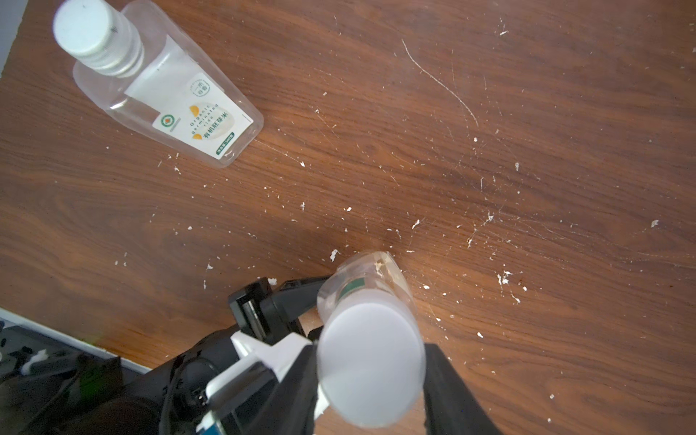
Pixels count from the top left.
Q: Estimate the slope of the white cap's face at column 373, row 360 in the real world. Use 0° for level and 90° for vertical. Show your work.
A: Normal (right, down, forward): (-0.09, 0.03, -1.00)
Up: (-0.09, -0.07, -0.99)
Result: 6°.
